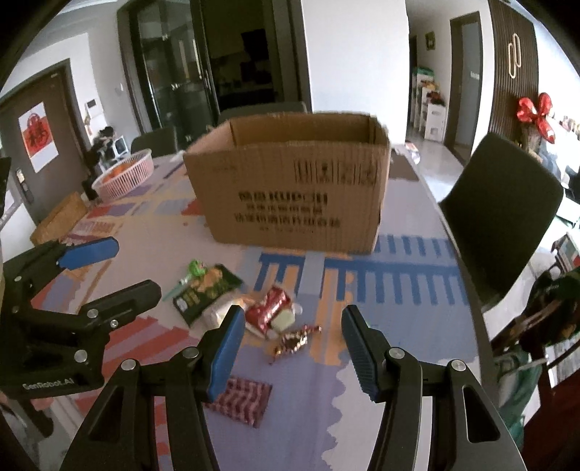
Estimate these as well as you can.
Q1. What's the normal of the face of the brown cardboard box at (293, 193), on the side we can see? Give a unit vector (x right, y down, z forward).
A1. x=-0.21, y=0.70, z=-0.68

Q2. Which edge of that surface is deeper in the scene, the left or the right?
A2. left

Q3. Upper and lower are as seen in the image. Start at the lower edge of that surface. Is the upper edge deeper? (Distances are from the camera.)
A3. no

